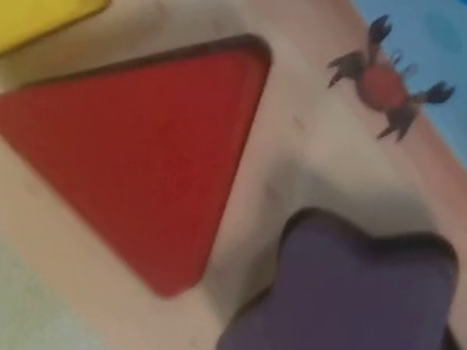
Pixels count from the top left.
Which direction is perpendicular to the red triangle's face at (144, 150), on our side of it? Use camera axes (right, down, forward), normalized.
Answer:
x=-0.28, y=0.22, z=-0.94
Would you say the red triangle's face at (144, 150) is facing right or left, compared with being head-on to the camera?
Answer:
Left.
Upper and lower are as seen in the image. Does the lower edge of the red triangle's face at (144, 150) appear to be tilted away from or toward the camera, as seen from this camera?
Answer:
Away.
